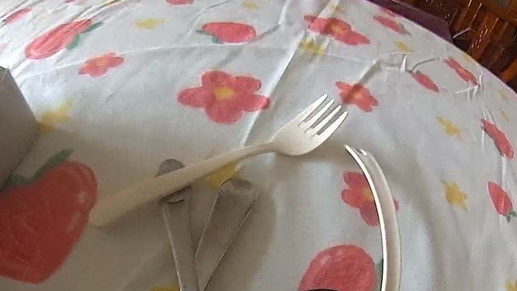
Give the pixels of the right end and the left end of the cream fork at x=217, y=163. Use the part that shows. x=350, y=122 and x=89, y=220
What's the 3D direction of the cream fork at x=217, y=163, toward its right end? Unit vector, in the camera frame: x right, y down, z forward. x=0.85, y=-0.30, z=0.42
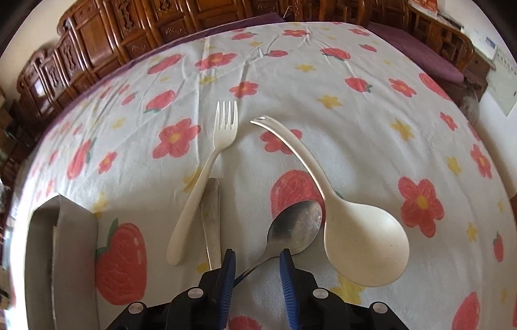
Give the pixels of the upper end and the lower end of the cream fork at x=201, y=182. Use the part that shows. x=240, y=103 and x=170, y=264
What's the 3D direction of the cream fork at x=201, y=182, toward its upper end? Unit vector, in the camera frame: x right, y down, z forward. x=0.27, y=-0.81, z=0.52
